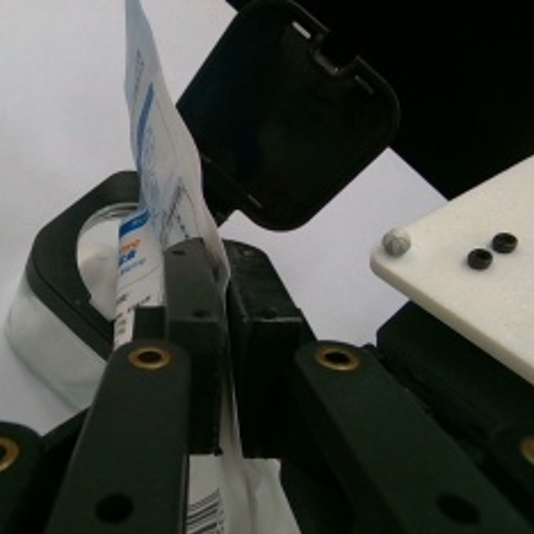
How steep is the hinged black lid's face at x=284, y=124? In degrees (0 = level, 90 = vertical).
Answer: 76°.
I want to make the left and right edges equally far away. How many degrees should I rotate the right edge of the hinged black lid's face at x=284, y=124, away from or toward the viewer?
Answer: Turn it 14° away from the viewer.
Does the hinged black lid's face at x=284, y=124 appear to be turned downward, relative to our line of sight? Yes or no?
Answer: Yes.
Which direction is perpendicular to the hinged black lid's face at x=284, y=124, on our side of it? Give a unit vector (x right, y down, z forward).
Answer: x=-0.27, y=0.44, z=-0.86
